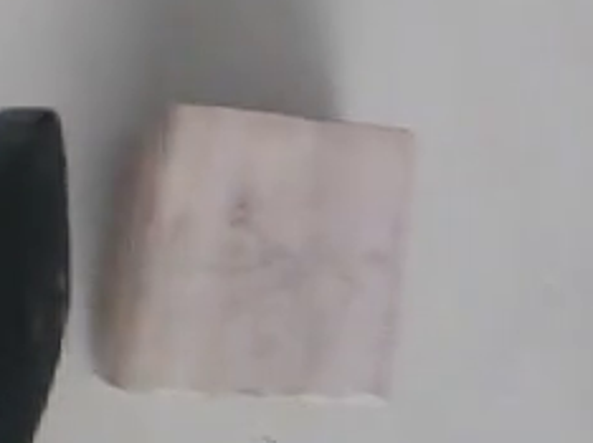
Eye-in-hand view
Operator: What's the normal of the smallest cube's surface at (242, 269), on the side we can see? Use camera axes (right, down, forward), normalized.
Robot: [0.26, -0.06, -0.97]
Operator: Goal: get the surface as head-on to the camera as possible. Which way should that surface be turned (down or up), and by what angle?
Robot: turn it 1 deg down
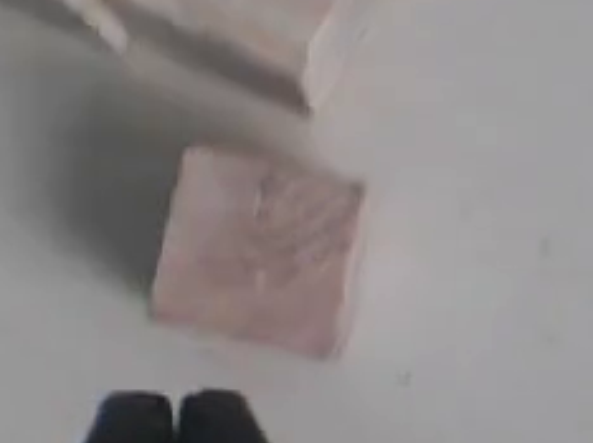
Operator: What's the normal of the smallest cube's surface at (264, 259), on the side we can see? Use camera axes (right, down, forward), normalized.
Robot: [-0.11, -0.12, -0.99]
